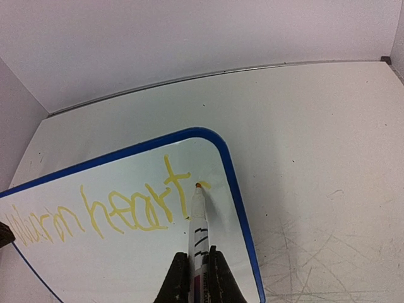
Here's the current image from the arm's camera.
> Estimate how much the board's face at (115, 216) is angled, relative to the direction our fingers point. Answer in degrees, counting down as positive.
-7
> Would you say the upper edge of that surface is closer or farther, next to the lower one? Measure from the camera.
closer
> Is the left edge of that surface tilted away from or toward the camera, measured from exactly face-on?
away from the camera
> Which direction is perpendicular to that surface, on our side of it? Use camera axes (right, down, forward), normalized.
(-0.08, 0.33, -0.94)
